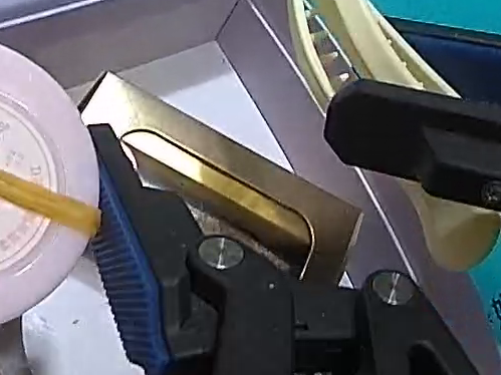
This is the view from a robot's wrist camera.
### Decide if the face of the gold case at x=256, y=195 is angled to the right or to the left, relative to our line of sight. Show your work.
Normal (right, down, forward): [0.37, -0.31, -0.88]
Result: right

